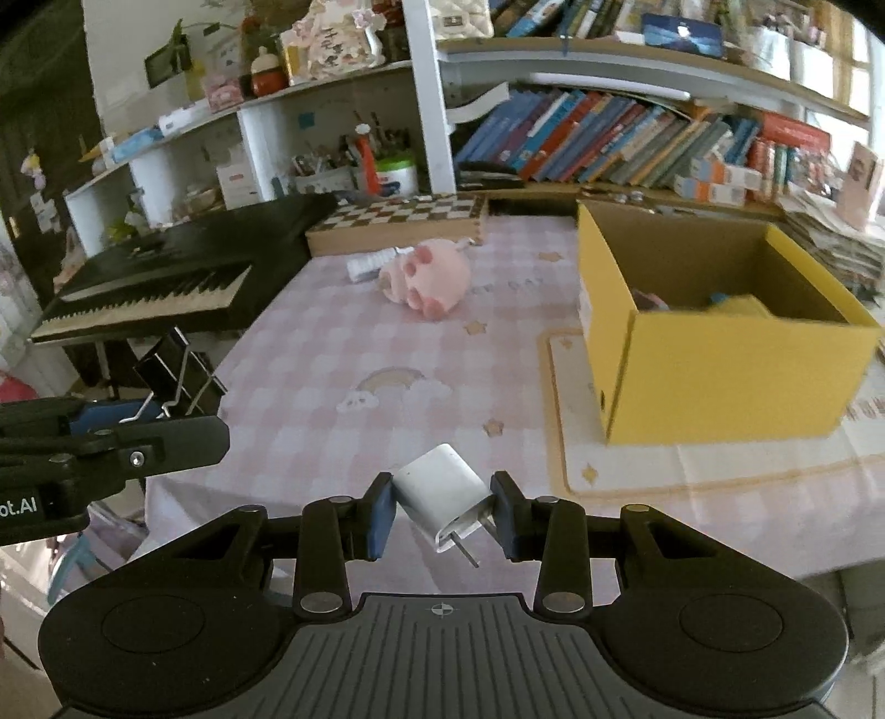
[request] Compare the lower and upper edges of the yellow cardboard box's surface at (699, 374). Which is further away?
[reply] lower
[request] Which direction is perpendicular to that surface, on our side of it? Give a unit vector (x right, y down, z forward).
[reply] x=-0.14, y=0.63, z=-0.77
